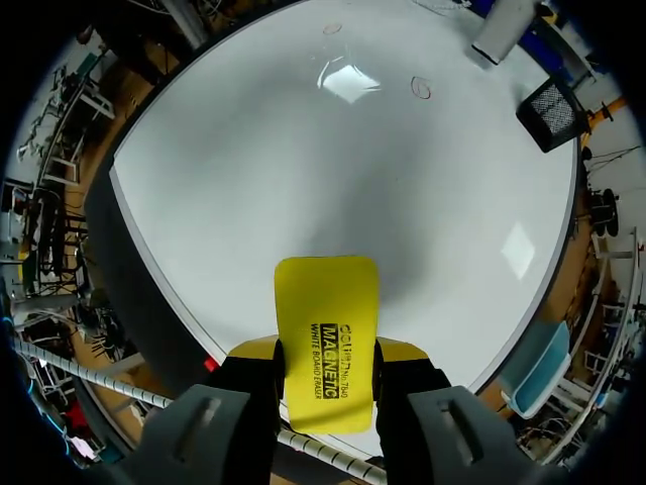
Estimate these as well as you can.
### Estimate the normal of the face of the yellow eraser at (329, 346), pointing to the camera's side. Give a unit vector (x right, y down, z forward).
(-0.03, -0.10, -0.99)

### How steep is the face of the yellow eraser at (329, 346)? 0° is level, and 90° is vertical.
3 degrees

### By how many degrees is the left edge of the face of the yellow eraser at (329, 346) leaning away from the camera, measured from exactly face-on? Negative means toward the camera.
0

